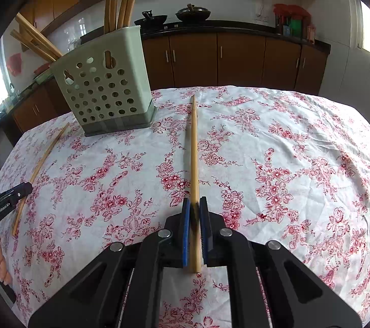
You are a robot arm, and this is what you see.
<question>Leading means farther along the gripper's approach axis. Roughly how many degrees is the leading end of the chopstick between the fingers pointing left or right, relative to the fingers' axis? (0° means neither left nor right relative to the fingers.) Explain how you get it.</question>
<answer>Ends: upper [193, 95]; lower [195, 273]
Axis, lower to upper (right, down, forward): [0.03, -0.75, 0.66]
Fingers: [0.06, -0.26, 0.96]
Result: 1° left.</answer>
